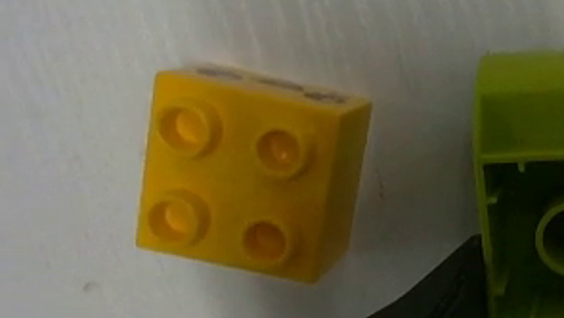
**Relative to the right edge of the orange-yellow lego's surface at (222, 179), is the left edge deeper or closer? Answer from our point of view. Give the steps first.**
Normal (right, down, forward): [-0.37, 0.16, -0.91]
Result: Deeper.

